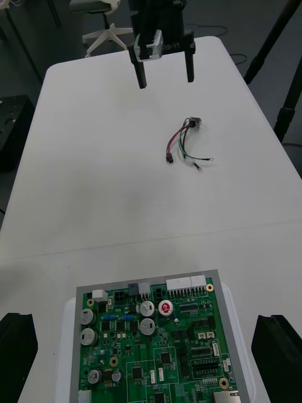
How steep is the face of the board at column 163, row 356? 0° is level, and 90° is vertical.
5 degrees
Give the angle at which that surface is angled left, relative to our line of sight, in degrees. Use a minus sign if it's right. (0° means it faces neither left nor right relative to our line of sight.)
4
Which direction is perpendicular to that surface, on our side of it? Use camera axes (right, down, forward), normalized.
(-0.11, -0.51, -0.85)
